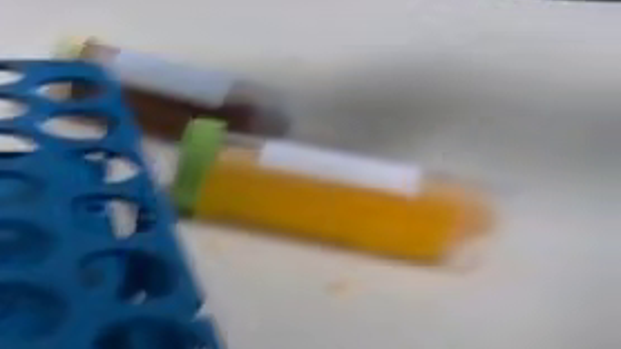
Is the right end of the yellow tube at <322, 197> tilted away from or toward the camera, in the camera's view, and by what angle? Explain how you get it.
Ends: right <487, 232>; left <174, 166>
Axis, left to right (right, down, forward): x=0.96, y=0.26, z=0.03
Result: away from the camera by 3°
